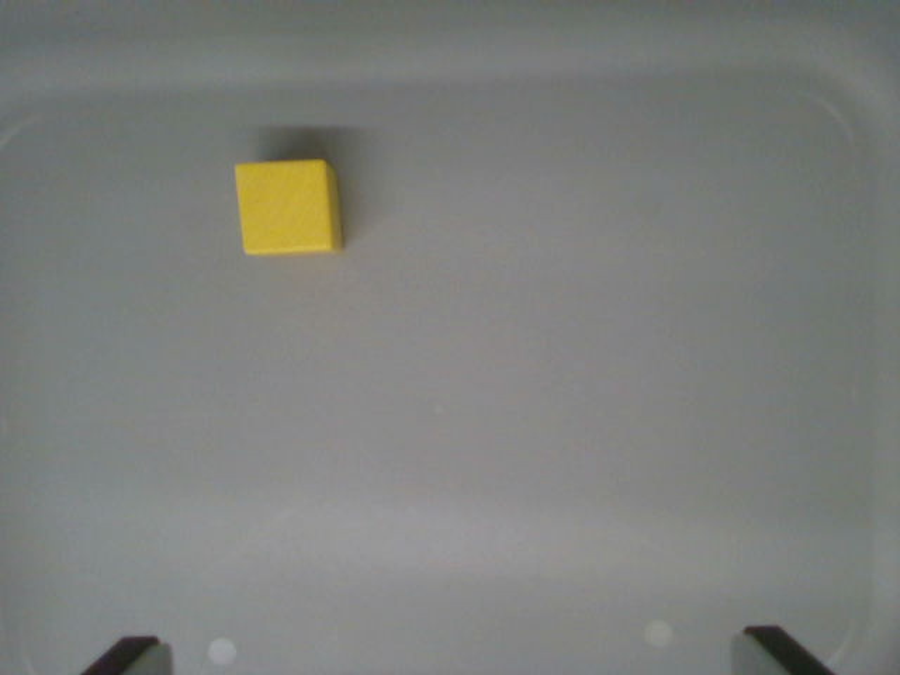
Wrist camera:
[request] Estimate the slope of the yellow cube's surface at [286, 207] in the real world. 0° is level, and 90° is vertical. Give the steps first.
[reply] Normal (right, down, forward): x=0.01, y=0.06, z=-1.00
Up: x=0.00, y=0.08, z=-1.00
Result: 1 deg.
